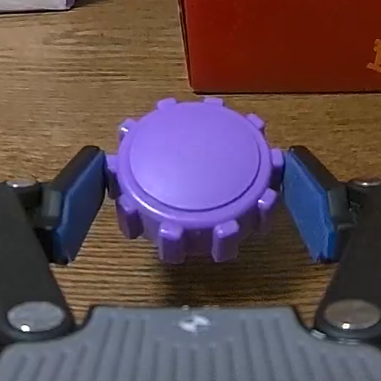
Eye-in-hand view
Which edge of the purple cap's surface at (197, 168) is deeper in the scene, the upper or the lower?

upper

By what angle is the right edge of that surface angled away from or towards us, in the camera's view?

towards by 1°

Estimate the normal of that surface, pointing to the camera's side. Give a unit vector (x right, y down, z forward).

(-0.02, -0.52, -0.85)

